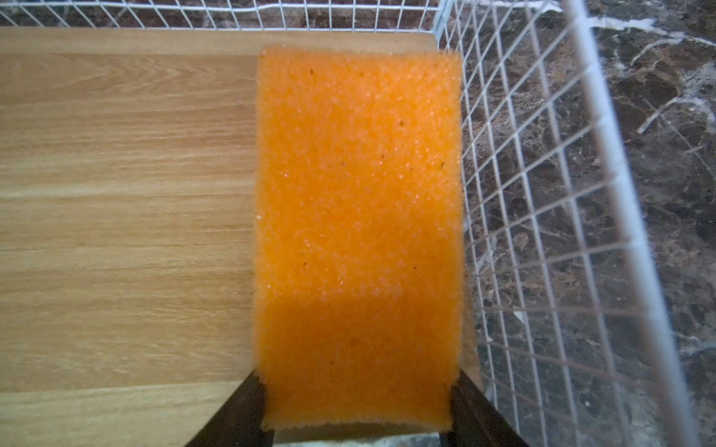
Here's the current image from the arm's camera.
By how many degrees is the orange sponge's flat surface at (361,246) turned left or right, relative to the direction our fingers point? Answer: Left by 1°
